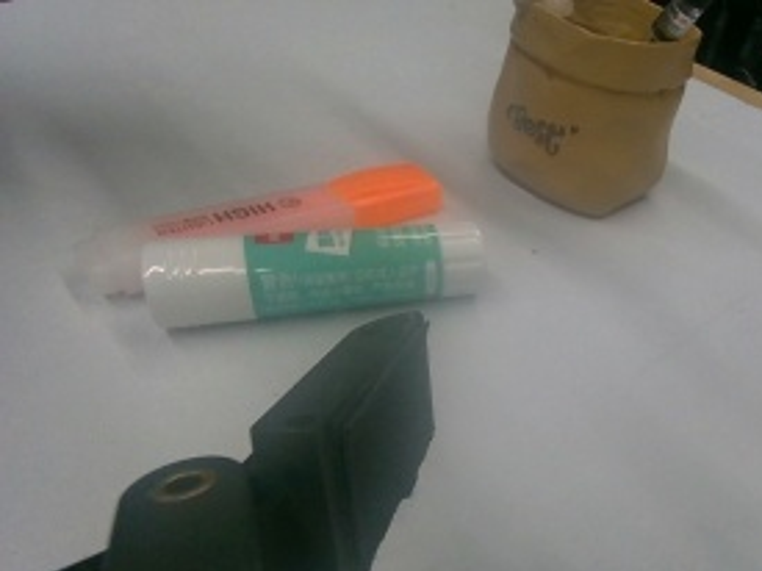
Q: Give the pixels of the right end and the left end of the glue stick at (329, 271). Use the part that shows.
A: (483, 257) and (144, 288)
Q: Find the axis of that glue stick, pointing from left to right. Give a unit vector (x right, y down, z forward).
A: (0.99, -0.12, 0.10)
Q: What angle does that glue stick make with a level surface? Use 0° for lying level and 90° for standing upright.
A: 0 degrees
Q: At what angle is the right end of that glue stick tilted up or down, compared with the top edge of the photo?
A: up by 5 degrees
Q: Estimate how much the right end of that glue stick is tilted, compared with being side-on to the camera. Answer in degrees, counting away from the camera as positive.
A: 2
